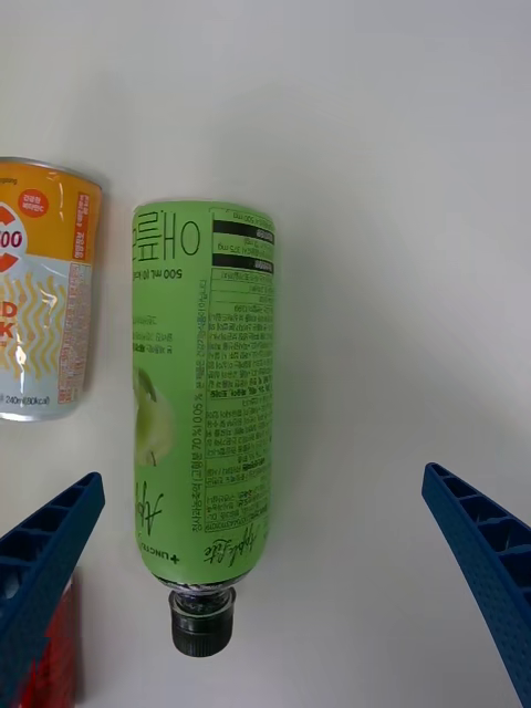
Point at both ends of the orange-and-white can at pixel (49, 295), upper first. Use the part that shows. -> (55, 165) and (44, 419)
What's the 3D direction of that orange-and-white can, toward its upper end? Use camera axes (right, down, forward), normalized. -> x=0.11, y=-0.98, z=-0.14
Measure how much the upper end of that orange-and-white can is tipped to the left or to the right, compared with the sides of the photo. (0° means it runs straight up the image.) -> 3° right
